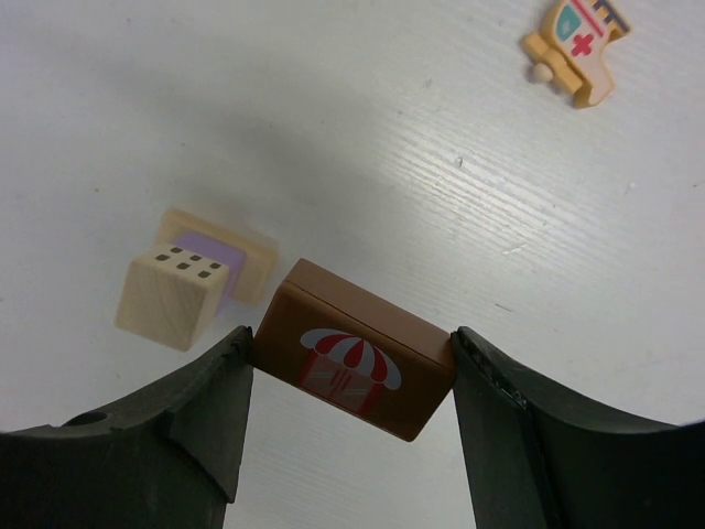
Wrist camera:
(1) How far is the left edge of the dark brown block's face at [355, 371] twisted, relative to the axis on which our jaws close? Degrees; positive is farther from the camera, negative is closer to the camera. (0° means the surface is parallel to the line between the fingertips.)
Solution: 8
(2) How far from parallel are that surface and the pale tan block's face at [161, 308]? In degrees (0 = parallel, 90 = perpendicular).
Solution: 7 deg.
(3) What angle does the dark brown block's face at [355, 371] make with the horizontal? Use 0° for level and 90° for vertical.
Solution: 7 deg.
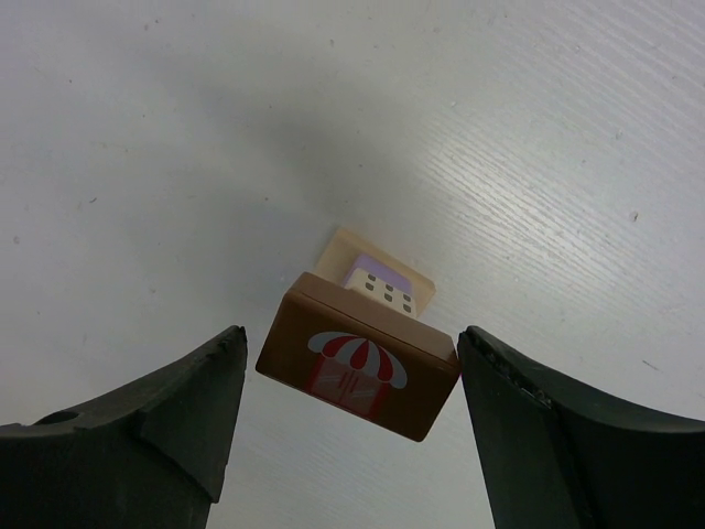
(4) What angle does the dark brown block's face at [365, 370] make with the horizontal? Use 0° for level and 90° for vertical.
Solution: 1 deg.
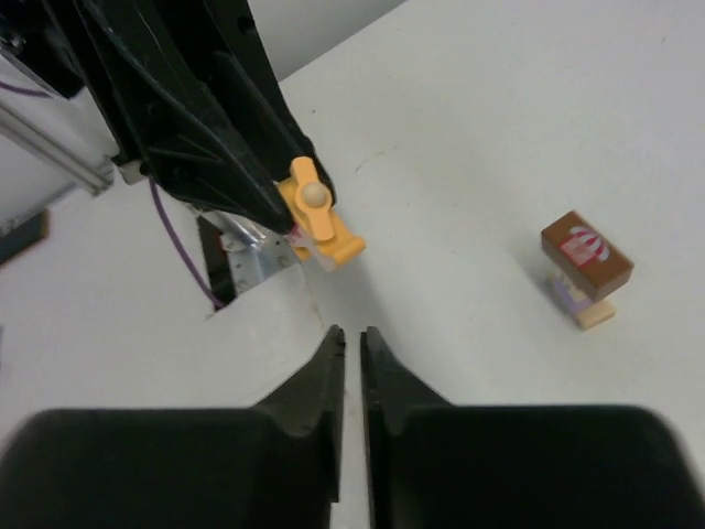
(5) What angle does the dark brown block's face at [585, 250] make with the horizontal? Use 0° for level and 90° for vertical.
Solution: 0 deg.
